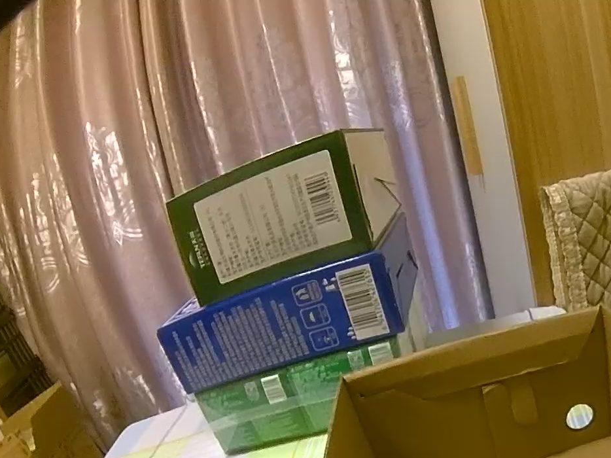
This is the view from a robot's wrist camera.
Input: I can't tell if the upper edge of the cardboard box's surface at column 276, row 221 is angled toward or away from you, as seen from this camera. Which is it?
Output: Toward.
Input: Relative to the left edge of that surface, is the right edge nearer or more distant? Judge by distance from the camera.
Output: Nearer.
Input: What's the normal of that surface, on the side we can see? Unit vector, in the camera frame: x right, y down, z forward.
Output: [-0.27, 0.21, -0.94]
